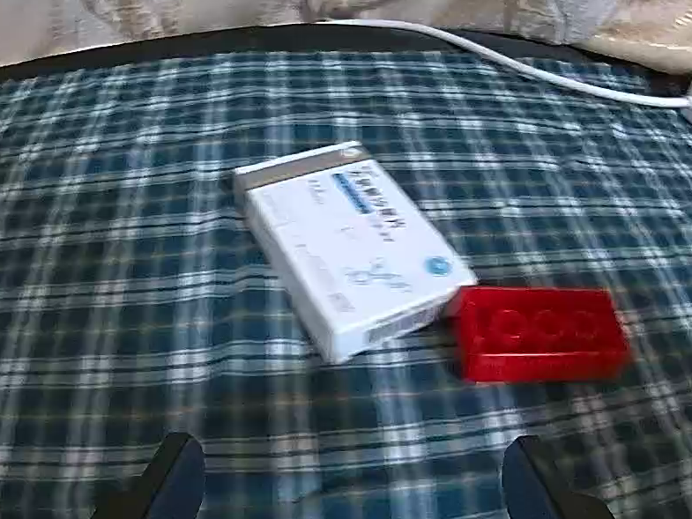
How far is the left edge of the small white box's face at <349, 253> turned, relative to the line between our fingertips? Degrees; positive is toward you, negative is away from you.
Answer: 4
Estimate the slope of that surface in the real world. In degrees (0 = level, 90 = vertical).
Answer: 1 degree.
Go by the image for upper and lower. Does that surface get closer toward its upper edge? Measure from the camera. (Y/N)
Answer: N
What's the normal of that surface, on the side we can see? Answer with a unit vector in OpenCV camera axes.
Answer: (0.08, -0.68, -0.73)
